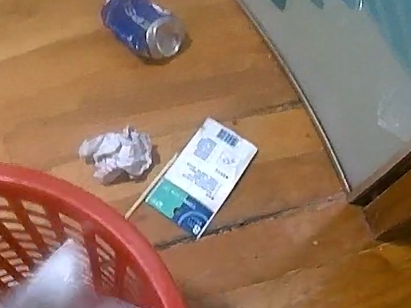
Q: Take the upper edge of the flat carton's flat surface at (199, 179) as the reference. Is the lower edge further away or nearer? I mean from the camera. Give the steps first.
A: Normal (right, down, forward): (0.14, -0.45, -0.88)
Result: Nearer
